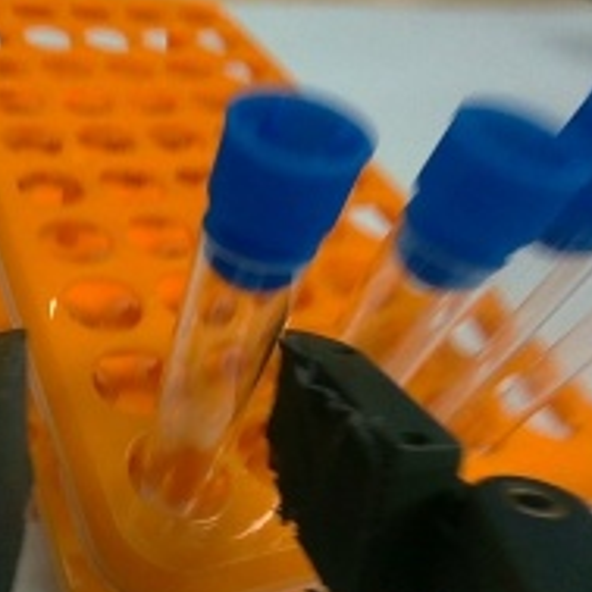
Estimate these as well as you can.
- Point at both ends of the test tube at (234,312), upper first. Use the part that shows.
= (311,98) and (162,509)
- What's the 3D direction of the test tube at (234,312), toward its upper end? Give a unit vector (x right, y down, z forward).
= [0.30, -0.71, -0.64]
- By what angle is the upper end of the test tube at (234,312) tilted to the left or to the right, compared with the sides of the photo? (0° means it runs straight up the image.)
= 20° right
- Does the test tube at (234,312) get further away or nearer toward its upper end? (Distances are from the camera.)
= nearer
